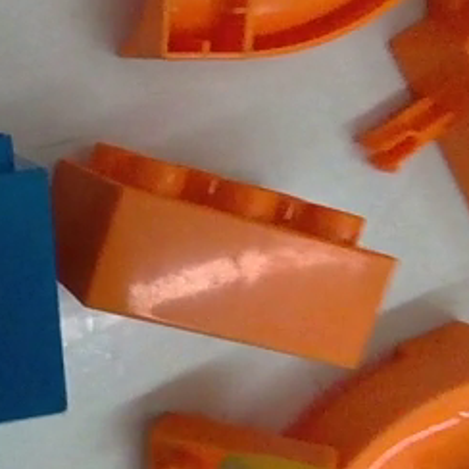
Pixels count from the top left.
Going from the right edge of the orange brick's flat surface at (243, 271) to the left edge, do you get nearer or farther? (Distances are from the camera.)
nearer

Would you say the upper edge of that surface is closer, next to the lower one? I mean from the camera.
yes

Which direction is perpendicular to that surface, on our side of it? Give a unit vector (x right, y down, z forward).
(0.46, 0.24, -0.85)

